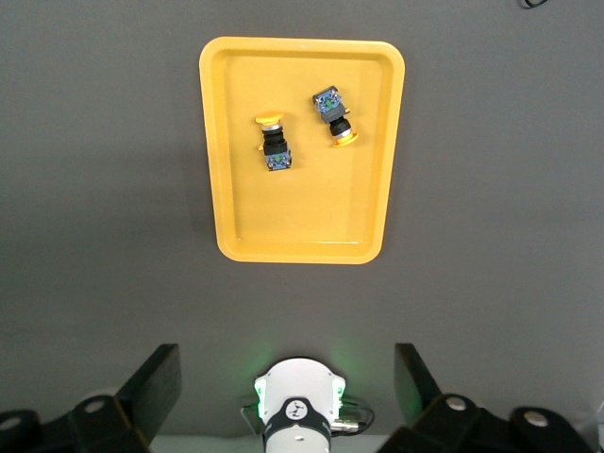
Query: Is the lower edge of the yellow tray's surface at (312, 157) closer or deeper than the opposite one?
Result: Deeper.
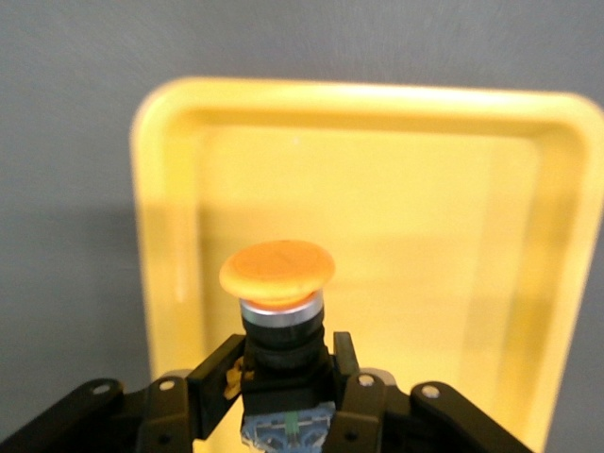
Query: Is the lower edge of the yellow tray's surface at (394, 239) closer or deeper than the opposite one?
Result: Deeper.
